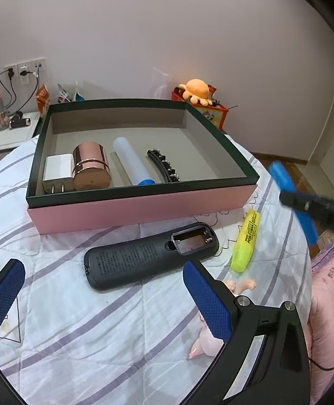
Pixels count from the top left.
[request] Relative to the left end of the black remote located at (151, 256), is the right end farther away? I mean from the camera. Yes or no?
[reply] Yes
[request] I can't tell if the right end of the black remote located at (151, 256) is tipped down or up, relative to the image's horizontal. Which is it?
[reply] Up
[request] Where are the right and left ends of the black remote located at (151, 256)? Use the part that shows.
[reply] (216, 232) and (85, 274)
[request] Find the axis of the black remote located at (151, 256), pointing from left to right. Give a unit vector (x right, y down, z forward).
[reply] x=0.86, y=-0.21, z=0.46
